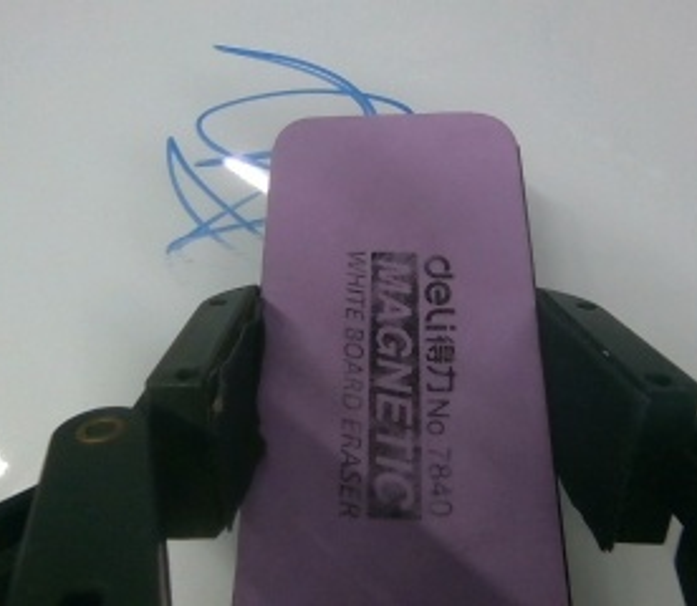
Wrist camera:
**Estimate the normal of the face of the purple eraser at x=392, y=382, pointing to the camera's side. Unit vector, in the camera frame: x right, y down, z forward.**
[-0.07, -0.29, -0.95]

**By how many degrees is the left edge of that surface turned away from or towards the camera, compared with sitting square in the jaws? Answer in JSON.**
{"direction": "away", "degrees": 5}

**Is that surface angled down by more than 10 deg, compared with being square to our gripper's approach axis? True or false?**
false

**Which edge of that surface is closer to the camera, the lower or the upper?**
lower

